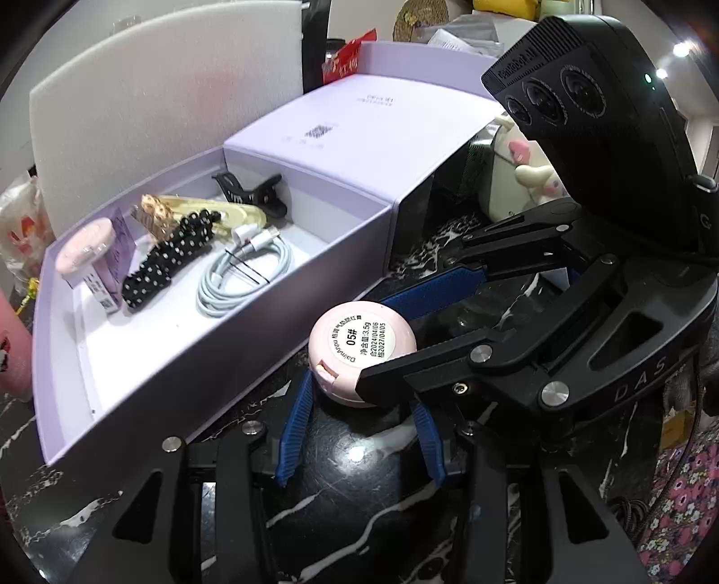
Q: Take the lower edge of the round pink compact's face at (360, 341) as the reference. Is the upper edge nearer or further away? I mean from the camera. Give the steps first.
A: Normal (right, down, forward): [0.04, -0.61, -0.79]
Result: further away
